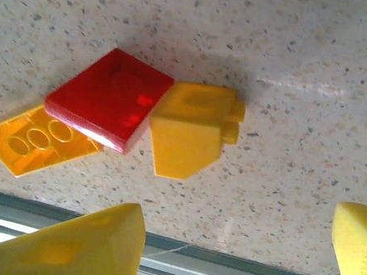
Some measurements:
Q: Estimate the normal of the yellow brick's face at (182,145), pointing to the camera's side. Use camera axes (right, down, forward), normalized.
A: [-0.31, 0.57, -0.76]
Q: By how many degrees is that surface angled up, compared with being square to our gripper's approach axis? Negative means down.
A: -3
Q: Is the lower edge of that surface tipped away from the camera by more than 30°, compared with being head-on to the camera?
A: Yes.
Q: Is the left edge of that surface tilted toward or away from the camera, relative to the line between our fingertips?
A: Away from the camera.
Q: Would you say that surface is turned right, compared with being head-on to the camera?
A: No.
